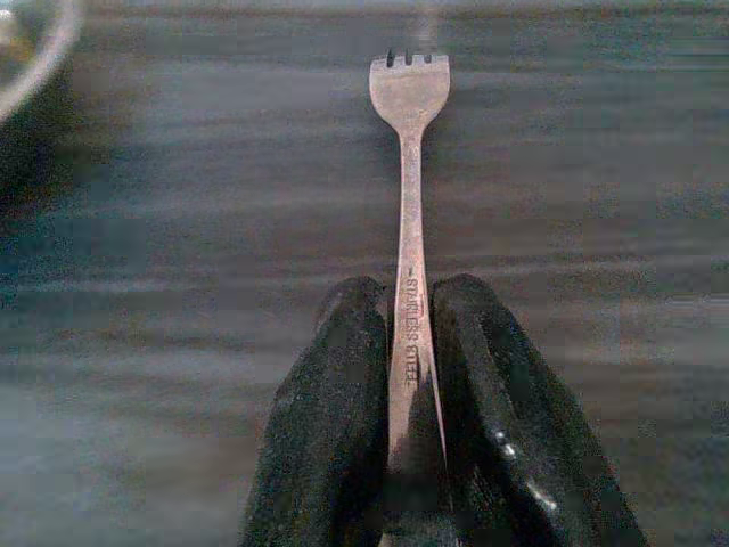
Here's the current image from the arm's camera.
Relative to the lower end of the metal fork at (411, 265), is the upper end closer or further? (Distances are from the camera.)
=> Further.
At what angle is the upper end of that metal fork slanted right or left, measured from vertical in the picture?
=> Left by 1 degree.
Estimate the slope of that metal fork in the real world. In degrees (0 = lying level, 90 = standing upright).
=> 1 degree.
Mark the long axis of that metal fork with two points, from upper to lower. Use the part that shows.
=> (407, 54) and (414, 475)
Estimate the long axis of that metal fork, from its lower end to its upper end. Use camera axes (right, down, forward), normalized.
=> x=0.04, y=-0.85, z=0.53
